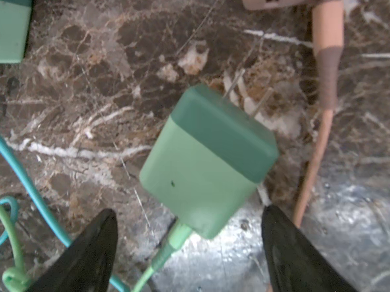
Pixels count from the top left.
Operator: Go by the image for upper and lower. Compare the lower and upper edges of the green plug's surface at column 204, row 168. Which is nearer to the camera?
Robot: upper
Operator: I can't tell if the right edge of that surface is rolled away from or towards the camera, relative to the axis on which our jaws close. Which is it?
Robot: towards
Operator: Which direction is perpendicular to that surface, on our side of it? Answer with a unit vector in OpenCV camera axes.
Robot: x=-0.27, y=0.32, z=-0.91
